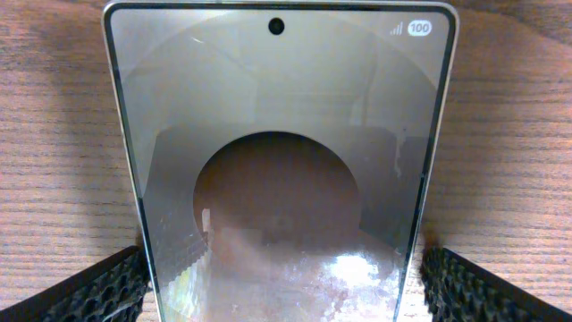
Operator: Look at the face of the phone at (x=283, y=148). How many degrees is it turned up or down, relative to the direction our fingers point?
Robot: 6 degrees up.
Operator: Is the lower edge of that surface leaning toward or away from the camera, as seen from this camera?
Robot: Away.
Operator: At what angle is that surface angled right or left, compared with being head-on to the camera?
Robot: 1 degree left.
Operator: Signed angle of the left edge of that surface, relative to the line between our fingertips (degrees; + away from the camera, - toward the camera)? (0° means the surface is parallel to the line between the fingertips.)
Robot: 0
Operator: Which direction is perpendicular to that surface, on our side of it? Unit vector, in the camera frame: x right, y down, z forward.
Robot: (-0.01, 0.35, -0.94)
